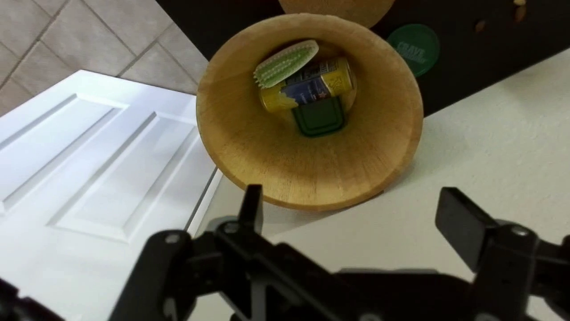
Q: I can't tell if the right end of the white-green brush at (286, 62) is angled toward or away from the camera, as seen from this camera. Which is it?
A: Toward
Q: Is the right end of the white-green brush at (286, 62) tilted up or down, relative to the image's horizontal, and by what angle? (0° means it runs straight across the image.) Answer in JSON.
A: {"direction": "up", "degrees": 34}
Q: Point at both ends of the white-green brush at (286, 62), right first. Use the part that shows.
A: (316, 42) and (256, 82)
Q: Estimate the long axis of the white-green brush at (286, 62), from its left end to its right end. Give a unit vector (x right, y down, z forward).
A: (0.83, -0.47, -0.29)
